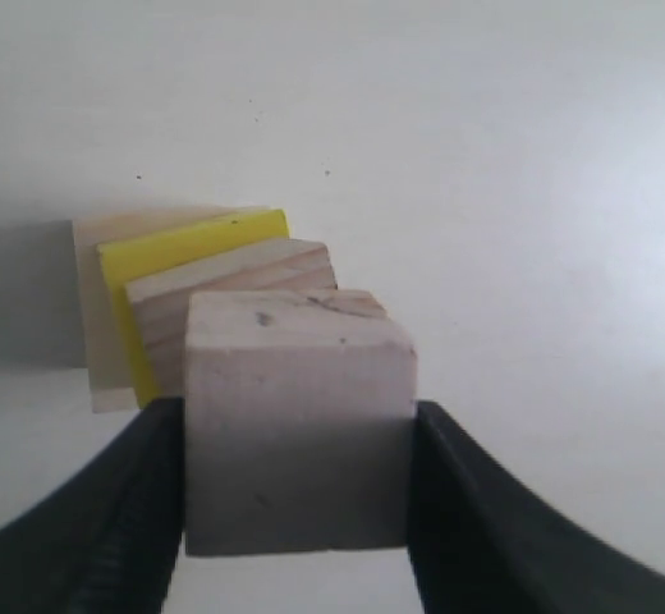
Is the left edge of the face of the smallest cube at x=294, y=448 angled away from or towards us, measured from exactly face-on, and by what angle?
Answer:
Towards us by 5 deg.
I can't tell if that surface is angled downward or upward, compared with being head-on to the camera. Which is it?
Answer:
Downward.
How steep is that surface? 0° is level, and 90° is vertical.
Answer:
13 deg.
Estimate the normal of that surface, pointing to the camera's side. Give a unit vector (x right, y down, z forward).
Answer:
x=0.14, y=0.12, z=-0.98
